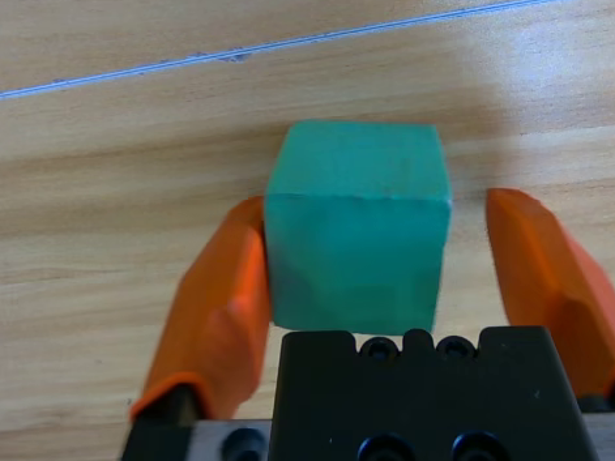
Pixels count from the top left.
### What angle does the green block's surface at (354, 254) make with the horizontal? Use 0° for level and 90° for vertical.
4°

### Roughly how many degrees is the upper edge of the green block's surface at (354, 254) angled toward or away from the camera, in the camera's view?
34° toward the camera

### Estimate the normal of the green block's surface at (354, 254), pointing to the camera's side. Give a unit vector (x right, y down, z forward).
x=-0.16, y=0.52, z=-0.84

